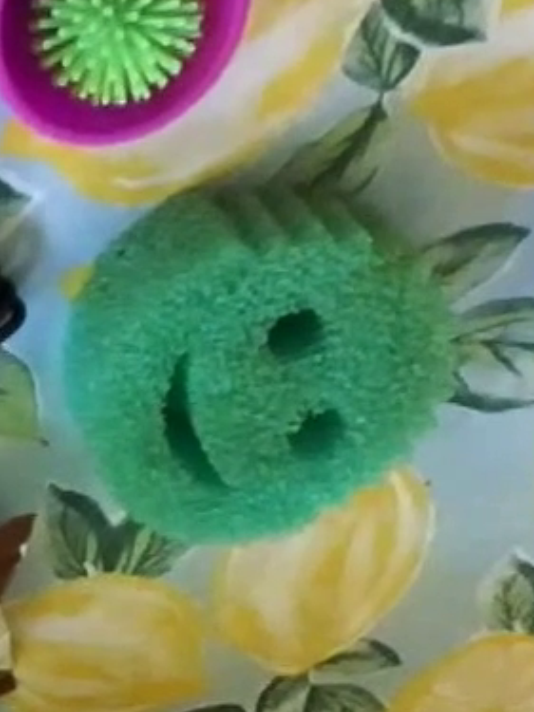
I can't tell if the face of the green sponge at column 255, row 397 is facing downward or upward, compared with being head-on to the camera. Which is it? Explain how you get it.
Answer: Normal (right, down, forward): x=0.36, y=0.46, z=-0.81
Result: Down.
